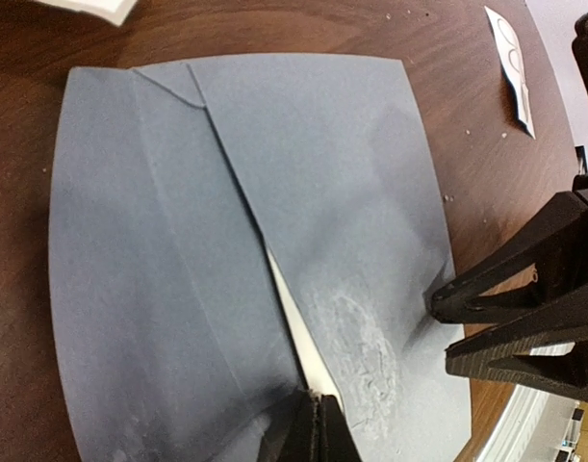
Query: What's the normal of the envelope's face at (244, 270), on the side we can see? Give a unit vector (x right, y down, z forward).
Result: x=0.53, y=-0.04, z=-0.85
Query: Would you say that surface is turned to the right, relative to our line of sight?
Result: yes
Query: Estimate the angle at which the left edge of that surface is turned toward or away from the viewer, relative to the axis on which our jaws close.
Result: toward by 36°
